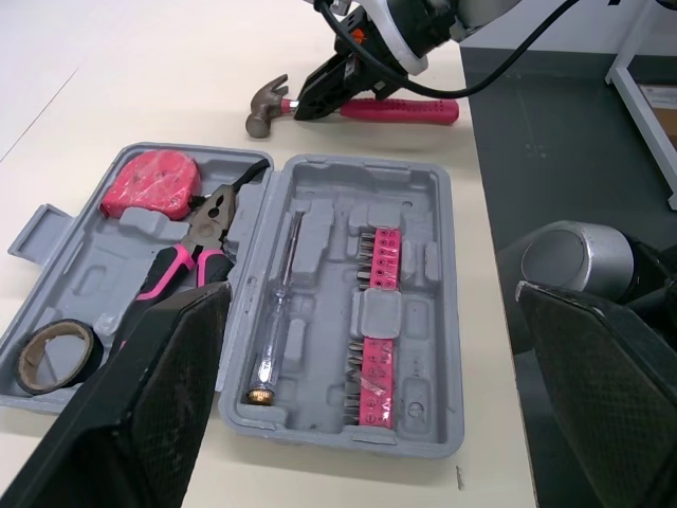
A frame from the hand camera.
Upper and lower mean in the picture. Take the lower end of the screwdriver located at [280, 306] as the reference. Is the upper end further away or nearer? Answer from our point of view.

Further away

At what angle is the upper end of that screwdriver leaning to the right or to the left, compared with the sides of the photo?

11° right

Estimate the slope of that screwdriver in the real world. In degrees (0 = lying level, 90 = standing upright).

2°

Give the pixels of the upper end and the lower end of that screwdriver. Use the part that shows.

[298, 212] and [261, 405]

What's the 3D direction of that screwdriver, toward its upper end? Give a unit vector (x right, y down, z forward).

x=0.09, y=-0.82, z=0.56

